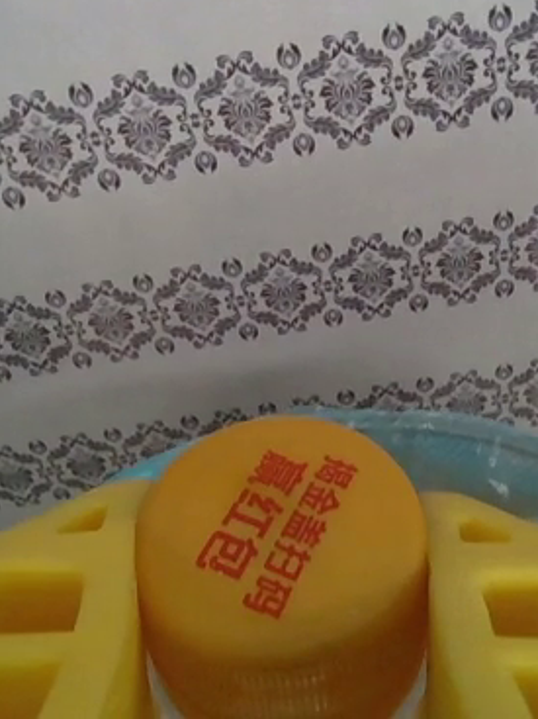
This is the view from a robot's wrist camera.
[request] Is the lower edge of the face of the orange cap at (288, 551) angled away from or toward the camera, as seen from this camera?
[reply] toward
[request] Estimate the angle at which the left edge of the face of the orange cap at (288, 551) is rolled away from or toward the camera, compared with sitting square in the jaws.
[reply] 0 deg
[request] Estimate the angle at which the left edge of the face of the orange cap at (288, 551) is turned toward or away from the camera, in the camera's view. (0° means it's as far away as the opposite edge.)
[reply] 0 deg
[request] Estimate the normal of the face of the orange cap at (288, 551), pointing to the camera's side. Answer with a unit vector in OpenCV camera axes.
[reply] [-0.01, -0.70, -0.71]
